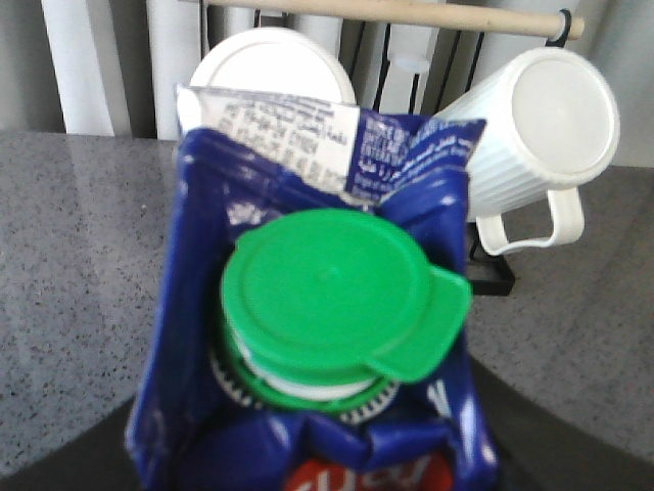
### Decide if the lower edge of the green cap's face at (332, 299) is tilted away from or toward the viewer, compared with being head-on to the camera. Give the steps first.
Normal (right, down, forward): (-0.01, -0.51, -0.86)
Result: Toward the viewer

